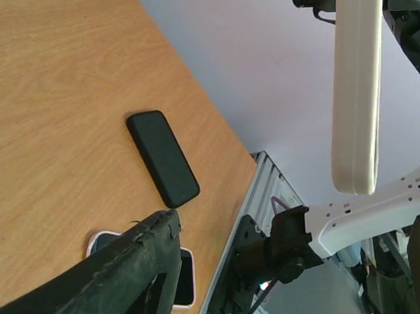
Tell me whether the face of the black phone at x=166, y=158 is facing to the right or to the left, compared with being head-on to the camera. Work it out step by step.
Normal (right, down, forward): [0.74, -0.38, -0.55]
Result: to the right
